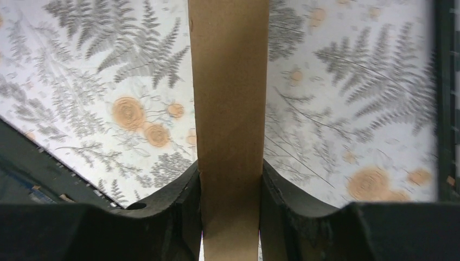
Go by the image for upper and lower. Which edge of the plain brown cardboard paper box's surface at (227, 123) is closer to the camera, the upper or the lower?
upper
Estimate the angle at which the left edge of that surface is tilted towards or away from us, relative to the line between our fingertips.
towards by 3 deg
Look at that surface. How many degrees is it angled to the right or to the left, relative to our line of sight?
right by 1 deg
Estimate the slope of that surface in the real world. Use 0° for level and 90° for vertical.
8 deg
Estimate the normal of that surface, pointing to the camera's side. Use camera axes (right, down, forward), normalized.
[0.04, 0.34, -0.94]
